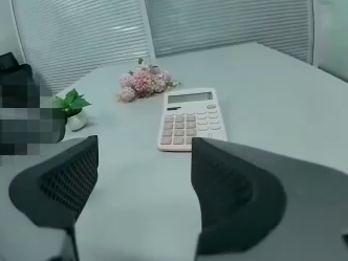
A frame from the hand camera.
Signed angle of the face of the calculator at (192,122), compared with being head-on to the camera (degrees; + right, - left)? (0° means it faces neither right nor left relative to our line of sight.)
-6
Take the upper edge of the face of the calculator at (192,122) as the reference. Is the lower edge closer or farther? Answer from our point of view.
Closer.
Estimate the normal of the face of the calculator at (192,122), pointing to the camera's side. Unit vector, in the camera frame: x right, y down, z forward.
(-0.13, -0.65, -0.75)
